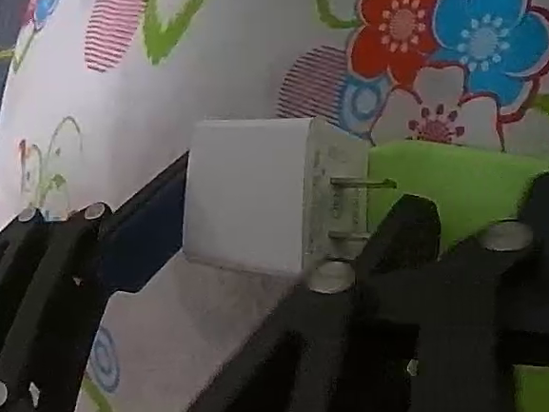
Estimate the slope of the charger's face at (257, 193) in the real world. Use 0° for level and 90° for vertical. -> 1 deg
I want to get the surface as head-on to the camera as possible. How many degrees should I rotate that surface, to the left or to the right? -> turn it 45 deg right
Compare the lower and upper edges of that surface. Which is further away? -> upper
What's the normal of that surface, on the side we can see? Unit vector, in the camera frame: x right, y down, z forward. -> [-0.68, -0.14, -0.72]
